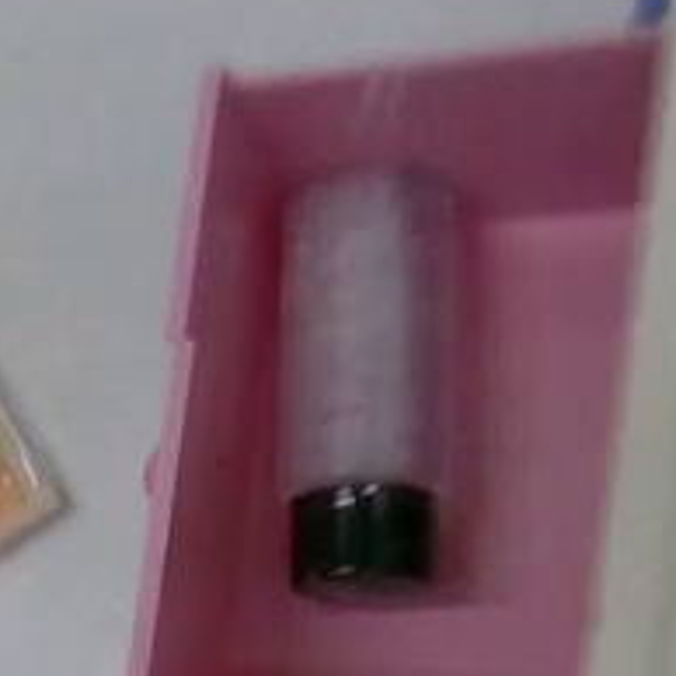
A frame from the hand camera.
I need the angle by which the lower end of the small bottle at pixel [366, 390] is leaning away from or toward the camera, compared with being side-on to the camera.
toward by 19 degrees
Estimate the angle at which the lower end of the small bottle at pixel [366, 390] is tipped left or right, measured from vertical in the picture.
left by 2 degrees
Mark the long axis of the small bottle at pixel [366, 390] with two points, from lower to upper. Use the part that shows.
[358, 597] and [374, 171]
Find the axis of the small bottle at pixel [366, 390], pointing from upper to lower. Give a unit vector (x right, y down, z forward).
(0.00, 0.93, -0.36)
